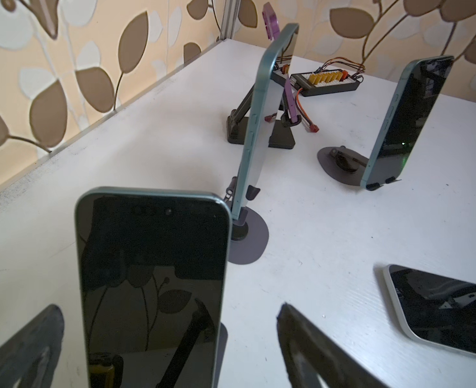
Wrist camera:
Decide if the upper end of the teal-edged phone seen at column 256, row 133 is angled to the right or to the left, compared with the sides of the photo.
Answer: right
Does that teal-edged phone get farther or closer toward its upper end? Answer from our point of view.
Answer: closer
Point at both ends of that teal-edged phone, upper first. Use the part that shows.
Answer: column 285, row 22 and column 234, row 219
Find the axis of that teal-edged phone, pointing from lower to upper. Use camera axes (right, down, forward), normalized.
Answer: [0.19, -0.74, -0.65]
